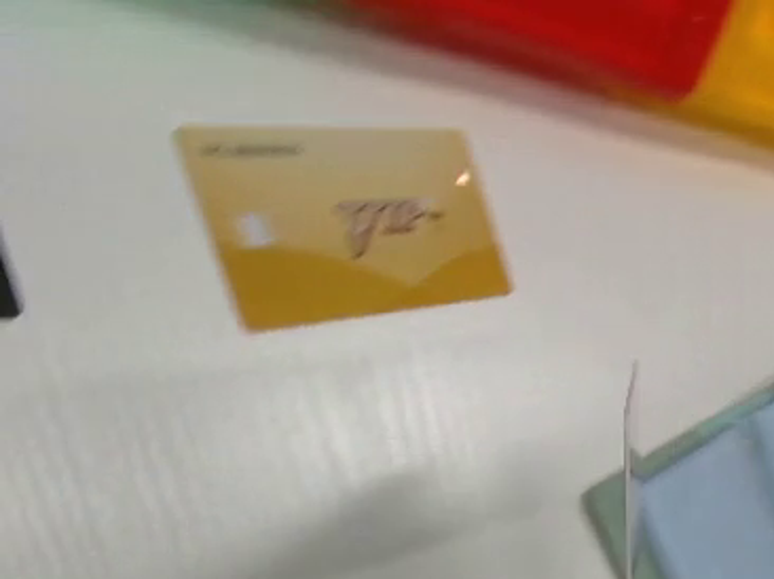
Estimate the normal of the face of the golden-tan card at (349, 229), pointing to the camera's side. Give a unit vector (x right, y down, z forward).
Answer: (0.39, -0.33, -0.86)
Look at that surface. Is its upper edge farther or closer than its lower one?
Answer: farther
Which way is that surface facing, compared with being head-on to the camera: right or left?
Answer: right
